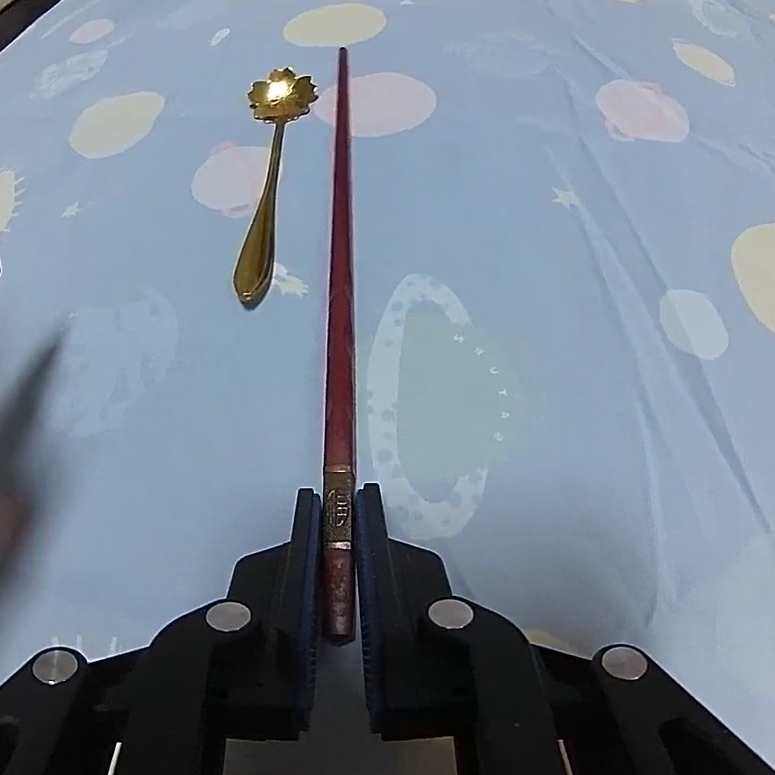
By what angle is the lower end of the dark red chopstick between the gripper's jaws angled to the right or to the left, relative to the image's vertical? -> 1° to the left
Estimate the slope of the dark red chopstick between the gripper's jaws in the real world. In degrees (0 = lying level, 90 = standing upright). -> 2°
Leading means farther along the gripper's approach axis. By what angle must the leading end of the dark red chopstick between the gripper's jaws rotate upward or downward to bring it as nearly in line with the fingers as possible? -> turn it 44° downward
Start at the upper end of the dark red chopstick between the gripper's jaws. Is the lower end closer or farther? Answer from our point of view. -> closer
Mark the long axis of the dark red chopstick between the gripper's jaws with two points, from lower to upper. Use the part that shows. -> x=337, y=643 and x=343, y=48
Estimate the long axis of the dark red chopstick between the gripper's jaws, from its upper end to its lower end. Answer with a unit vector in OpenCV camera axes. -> [0.03, 0.87, -0.49]
